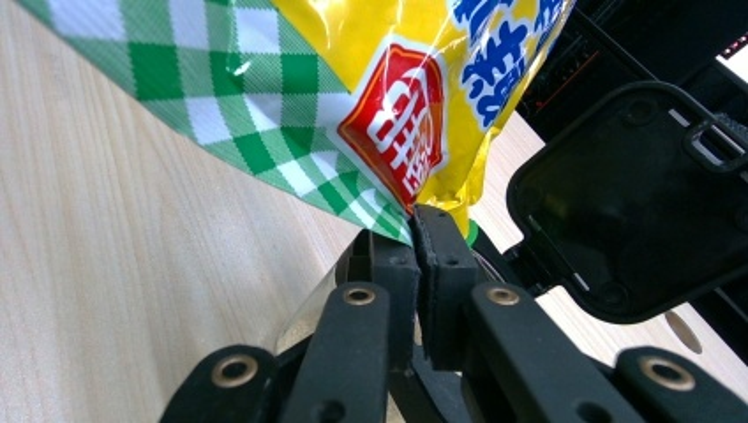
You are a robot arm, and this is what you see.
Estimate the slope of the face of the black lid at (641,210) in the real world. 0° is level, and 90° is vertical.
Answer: 81°.
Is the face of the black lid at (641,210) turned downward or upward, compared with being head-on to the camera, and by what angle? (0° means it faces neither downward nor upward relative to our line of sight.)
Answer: 1° down.
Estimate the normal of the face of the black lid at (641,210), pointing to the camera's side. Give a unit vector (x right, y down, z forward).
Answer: (-0.63, 0.02, -0.78)
